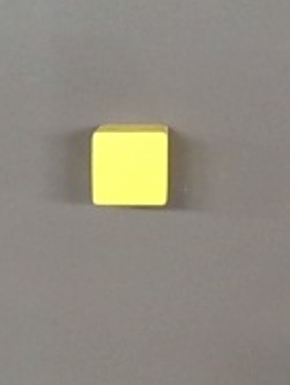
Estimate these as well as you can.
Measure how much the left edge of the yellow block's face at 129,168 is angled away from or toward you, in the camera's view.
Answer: away by 2 deg
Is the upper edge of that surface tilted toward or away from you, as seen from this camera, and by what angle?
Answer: toward by 7 deg
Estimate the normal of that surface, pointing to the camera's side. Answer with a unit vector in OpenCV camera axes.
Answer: [-0.02, 0.15, -0.99]
